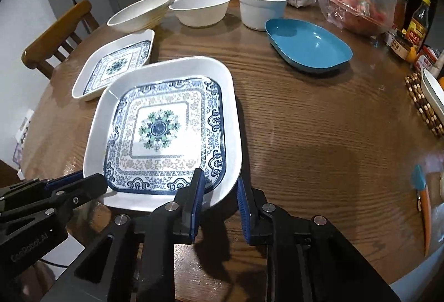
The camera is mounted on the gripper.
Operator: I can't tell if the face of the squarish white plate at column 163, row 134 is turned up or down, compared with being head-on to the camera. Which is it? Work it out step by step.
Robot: Normal (right, down, forward): x=-0.07, y=-0.34, z=-0.94
Result: up
